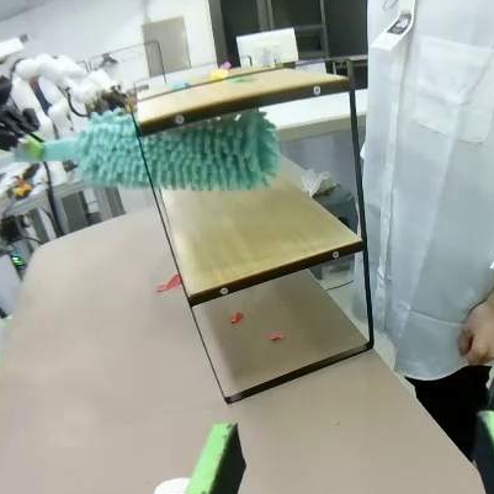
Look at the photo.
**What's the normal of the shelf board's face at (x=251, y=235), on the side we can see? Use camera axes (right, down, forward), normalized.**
x=-0.20, y=-0.87, z=-0.45

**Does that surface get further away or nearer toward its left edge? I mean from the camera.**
further away

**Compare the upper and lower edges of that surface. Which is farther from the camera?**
upper

